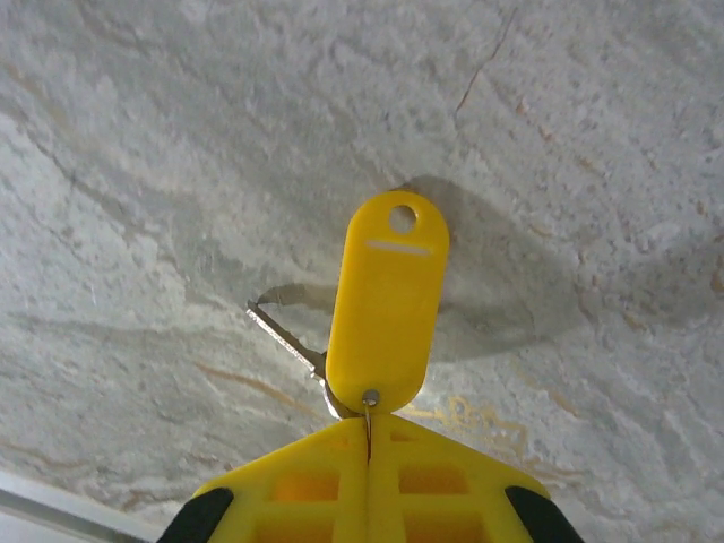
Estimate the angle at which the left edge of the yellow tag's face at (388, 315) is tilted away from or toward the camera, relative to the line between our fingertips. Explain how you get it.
Normal (right, down, forward): [0.09, 0.14, -0.99]
Line between the fingertips: [1.00, -0.02, -0.01]
Result: 5° toward.
